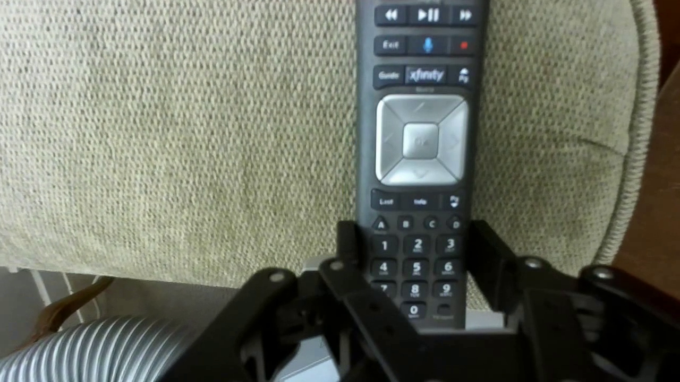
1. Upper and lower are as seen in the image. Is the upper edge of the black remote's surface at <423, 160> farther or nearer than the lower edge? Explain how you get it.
Normal (right, down, forward): (-0.03, 0.24, -0.97)
Result: Nearer.
